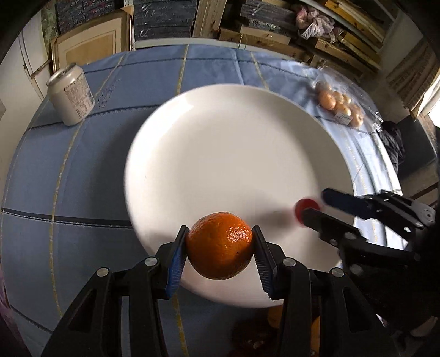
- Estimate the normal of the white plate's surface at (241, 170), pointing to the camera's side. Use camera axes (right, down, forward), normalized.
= (0.17, -0.41, -0.90)
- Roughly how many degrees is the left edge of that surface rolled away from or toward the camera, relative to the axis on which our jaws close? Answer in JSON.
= {"direction": "toward", "degrees": 9}
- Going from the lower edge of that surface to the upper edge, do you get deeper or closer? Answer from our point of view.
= deeper
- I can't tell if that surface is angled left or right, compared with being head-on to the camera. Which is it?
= right
